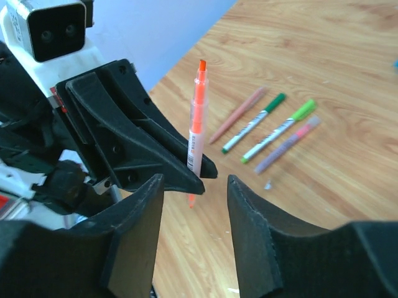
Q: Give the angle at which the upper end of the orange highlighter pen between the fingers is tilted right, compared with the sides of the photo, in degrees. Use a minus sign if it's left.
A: 6
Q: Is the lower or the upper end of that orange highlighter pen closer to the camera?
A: Upper
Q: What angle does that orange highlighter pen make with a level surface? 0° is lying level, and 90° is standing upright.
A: 51°
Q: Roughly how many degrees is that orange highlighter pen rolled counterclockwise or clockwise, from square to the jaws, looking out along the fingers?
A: Clockwise by 4°
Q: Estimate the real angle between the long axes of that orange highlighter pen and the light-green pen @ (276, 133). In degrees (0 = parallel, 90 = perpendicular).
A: 52°
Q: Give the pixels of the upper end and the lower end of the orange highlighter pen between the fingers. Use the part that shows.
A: (204, 60) and (192, 176)
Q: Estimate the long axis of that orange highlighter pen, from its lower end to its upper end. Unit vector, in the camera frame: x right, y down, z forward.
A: x=0.08, y=-0.75, z=-0.66
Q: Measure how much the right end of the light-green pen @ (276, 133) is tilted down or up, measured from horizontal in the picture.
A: Up by 39°
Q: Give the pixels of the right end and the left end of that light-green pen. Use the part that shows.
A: (315, 102) and (241, 161)
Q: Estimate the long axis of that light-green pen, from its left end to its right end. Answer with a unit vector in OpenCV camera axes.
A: x=0.77, y=-0.63, z=-0.12
